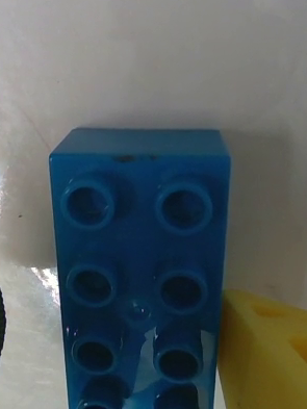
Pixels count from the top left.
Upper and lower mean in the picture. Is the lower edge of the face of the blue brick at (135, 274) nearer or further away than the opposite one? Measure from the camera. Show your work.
Normal (right, down, forward): [0.00, 0.40, -0.92]
Result: further away
